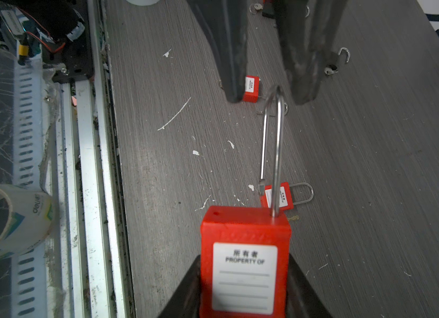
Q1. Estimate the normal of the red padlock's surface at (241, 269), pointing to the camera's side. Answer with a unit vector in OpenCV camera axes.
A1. [-0.15, 0.11, -0.98]

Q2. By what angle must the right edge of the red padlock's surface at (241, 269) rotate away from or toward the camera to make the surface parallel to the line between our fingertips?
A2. turn it away from the camera by 1°

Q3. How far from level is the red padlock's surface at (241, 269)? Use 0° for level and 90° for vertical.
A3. 23°

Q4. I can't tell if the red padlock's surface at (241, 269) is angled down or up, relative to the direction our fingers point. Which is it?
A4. up

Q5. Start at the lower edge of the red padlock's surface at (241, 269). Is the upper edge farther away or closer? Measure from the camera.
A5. closer

